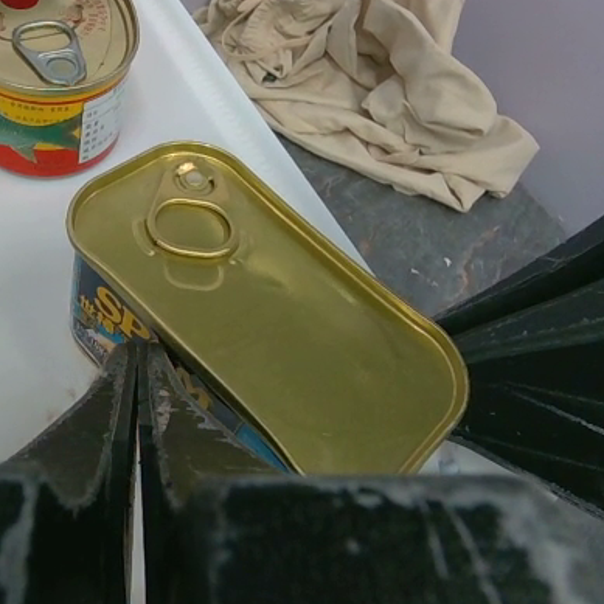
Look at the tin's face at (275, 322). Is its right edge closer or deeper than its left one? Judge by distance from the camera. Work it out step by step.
Normal (right, down, forward): (0.30, -0.52, -0.80)
Result: Deeper.
